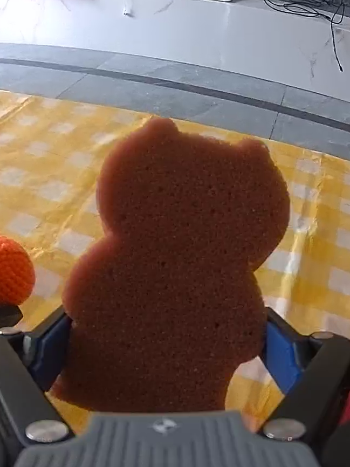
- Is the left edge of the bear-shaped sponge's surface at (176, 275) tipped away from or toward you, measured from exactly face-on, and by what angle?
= 2 degrees toward
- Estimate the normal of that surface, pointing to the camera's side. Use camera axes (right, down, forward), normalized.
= [0.04, -0.08, -1.00]
